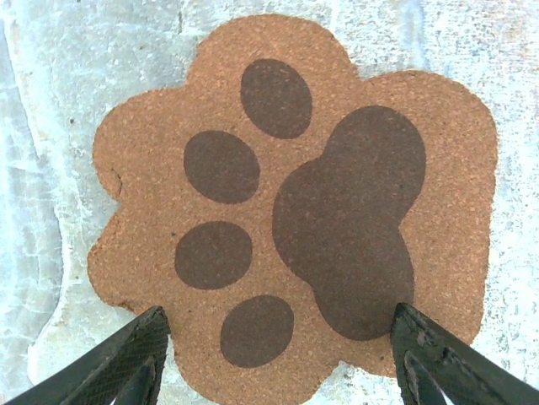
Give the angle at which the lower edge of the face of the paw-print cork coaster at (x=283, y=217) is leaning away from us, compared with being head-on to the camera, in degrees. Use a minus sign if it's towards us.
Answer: 3
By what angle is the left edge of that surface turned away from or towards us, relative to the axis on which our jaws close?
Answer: Away by 2 degrees
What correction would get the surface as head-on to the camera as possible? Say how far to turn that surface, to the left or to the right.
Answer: Turn it right by 1 degree
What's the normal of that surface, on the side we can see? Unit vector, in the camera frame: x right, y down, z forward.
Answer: x=-0.06, y=0.02, z=-1.00
